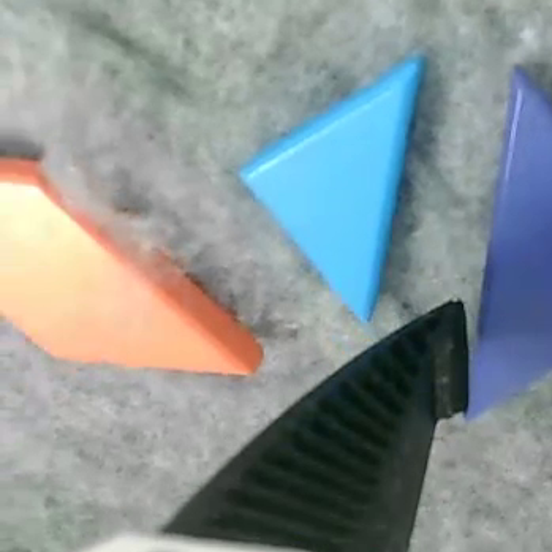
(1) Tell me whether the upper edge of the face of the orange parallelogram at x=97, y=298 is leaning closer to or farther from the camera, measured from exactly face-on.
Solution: Closer
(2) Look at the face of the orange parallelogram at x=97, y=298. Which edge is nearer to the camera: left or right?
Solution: Right
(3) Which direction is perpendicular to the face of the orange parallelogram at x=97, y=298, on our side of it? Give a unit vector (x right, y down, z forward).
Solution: (-0.26, 0.46, -0.85)
